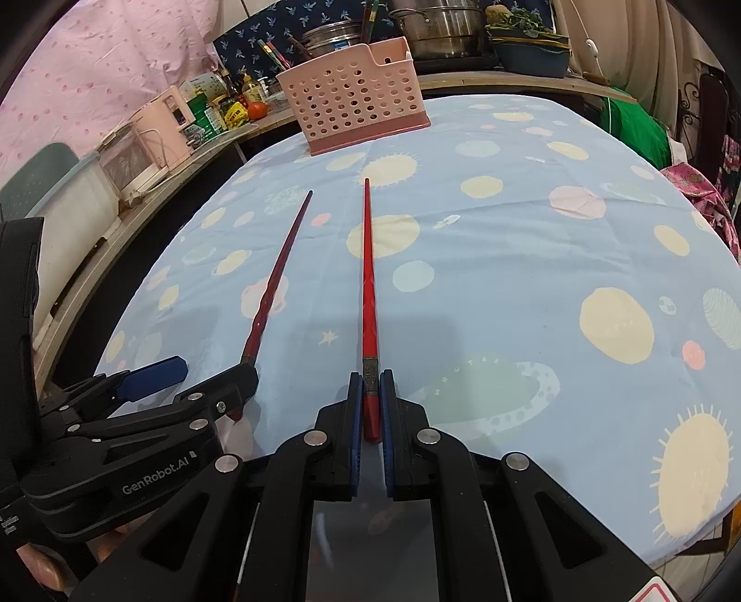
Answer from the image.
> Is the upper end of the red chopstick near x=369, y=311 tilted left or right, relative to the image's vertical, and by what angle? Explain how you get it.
Ends: upper x=366, y=178; lower x=372, y=443
Result: 1 degree left
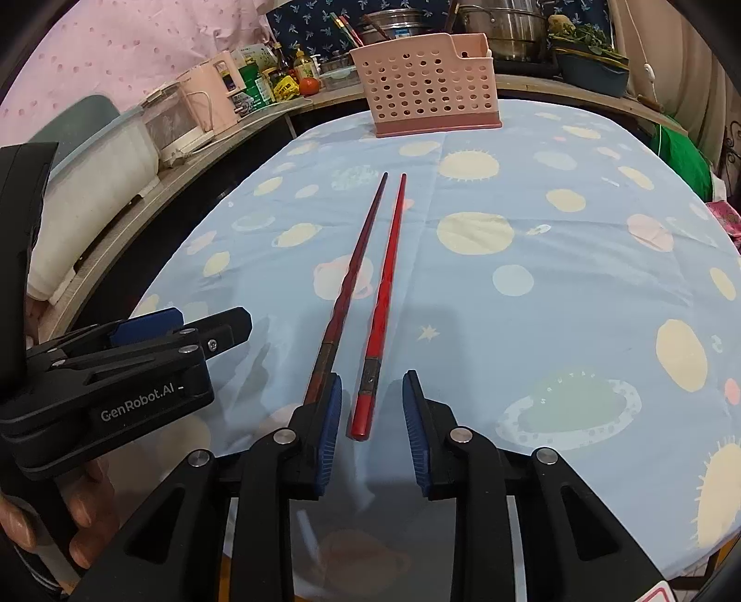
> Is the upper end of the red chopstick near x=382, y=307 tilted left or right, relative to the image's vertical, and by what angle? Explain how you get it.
Ends: upper x=404, y=173; lower x=358, y=440
Result: 10 degrees right
